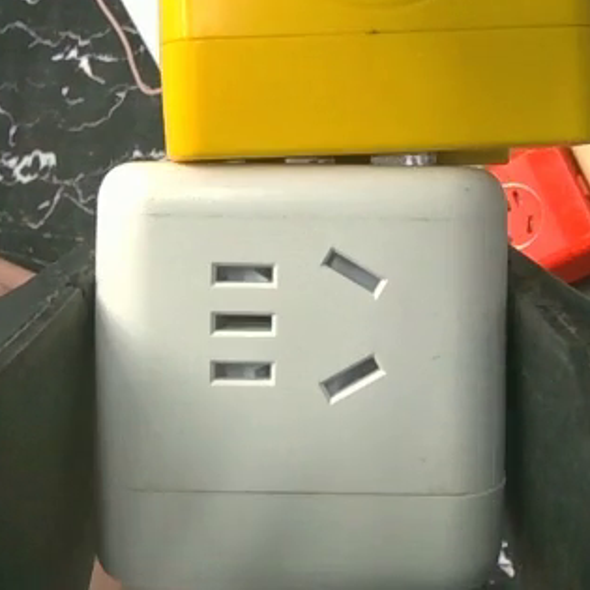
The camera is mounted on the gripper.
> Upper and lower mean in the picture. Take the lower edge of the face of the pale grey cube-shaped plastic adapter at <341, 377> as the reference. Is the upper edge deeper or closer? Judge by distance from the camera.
Closer.
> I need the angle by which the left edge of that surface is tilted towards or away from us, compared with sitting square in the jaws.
Away from us by 1 deg.
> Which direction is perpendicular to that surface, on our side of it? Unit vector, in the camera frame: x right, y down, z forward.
x=-0.03, y=0.13, z=-0.99
